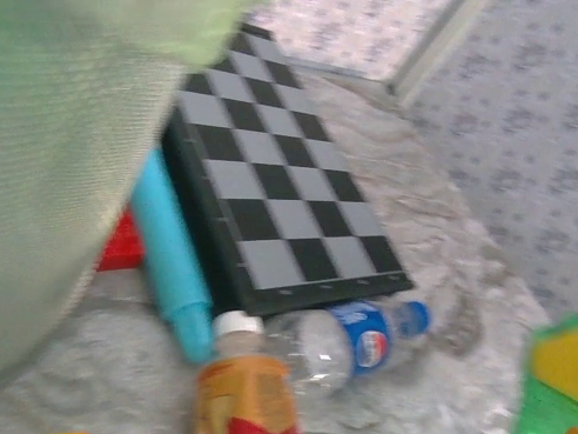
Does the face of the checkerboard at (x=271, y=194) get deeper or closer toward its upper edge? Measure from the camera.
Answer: deeper
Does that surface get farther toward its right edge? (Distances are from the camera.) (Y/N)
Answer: Y
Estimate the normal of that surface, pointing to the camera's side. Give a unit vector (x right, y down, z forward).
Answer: [0.47, -0.62, -0.63]
